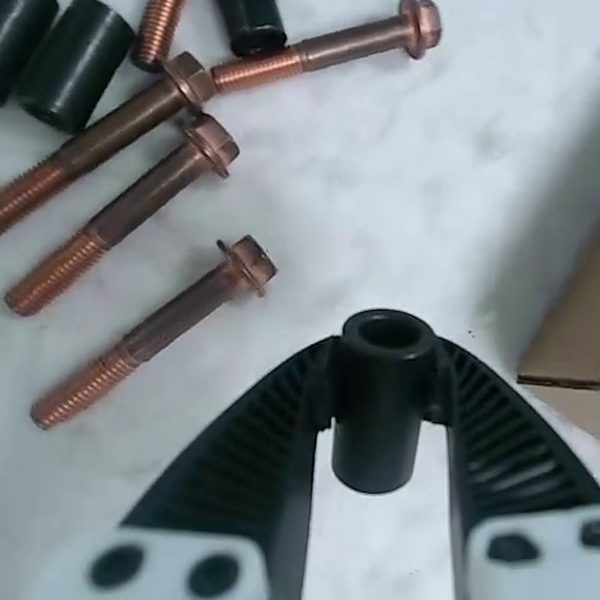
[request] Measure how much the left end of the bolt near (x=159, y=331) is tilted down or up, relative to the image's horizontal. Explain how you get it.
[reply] Ends: left (x=36, y=424); right (x=264, y=252)
Result: down by 37°
